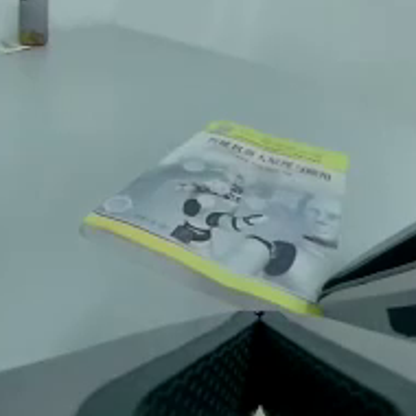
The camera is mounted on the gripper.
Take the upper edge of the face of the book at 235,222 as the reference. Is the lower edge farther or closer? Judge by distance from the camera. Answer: Closer
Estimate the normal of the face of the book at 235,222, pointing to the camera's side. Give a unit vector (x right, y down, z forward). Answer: x=0.10, y=-0.79, z=-0.60
